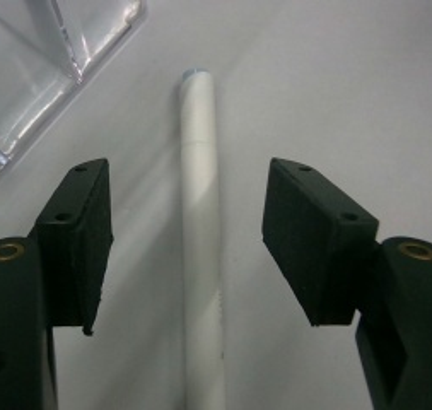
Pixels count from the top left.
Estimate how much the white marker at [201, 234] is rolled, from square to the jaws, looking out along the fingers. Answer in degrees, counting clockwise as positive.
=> -1
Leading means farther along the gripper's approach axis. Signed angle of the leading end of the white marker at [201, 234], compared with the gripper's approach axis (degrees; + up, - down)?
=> 68
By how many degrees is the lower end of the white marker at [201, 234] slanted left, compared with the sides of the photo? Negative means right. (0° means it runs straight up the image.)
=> -2
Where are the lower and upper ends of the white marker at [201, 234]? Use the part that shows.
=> [205, 409] and [196, 70]
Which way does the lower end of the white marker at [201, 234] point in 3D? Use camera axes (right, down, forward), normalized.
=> x=0.03, y=1.00, z=-0.07
